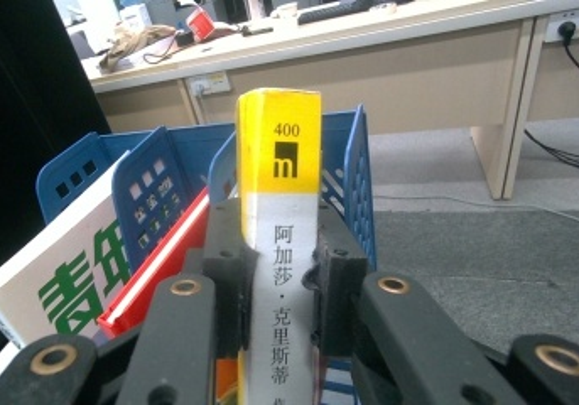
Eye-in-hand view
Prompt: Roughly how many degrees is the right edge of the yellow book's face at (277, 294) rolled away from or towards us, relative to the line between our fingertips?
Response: Away by 3 deg.

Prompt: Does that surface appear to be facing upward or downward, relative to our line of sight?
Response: Down.

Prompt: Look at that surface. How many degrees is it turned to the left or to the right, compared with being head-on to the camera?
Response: Right by 10 deg.

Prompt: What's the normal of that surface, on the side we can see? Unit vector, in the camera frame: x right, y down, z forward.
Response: x=0.21, y=0.07, z=-0.98

